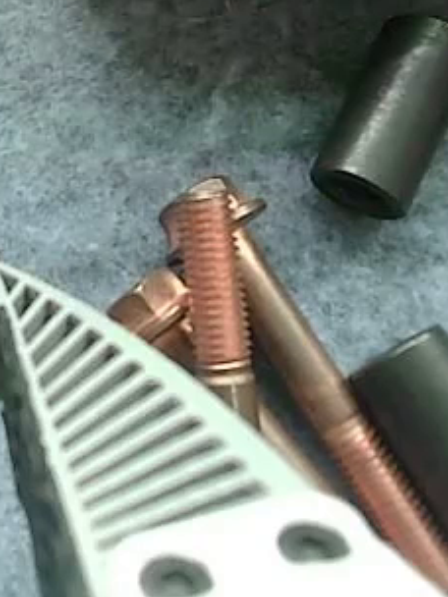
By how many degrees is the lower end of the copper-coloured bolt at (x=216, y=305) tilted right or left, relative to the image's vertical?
right by 8°
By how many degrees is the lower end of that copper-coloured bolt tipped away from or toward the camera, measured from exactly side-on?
away by 4°
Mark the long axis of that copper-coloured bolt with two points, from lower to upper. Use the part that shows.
(x=234, y=425) and (x=200, y=191)
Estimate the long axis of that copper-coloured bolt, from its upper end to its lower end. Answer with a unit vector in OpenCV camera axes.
(0.12, 0.99, 0.07)
